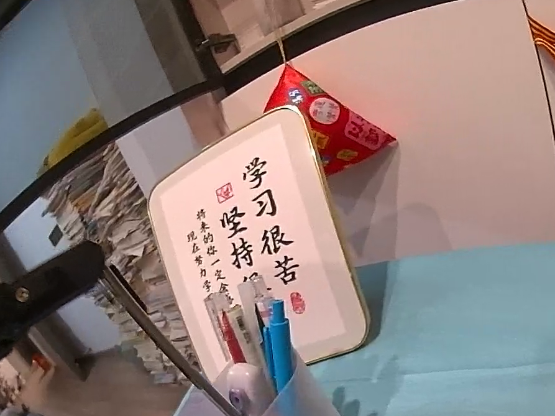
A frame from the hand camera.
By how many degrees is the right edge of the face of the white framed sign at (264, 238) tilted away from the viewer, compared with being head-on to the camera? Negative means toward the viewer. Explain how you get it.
Normal (right, down, forward): [-0.43, -0.06, -0.90]
Result: -27
